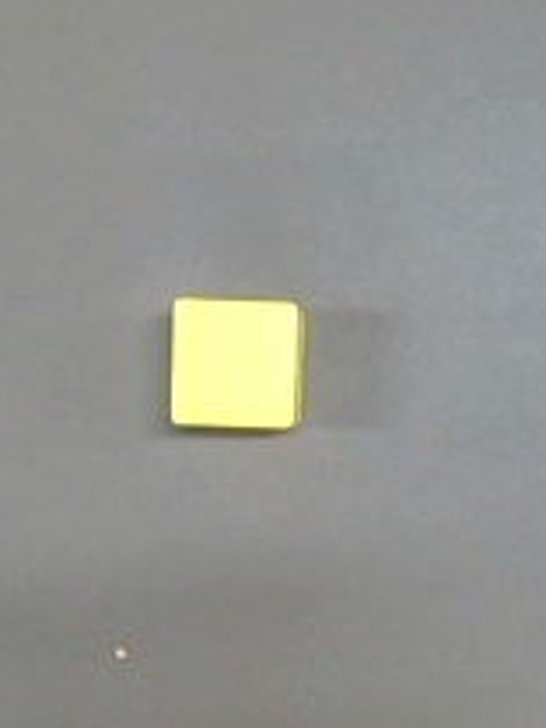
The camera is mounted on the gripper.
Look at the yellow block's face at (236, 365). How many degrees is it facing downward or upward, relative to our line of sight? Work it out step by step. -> Normal (right, down, forward): (-0.14, 0.04, -0.99)
Result: 2° down
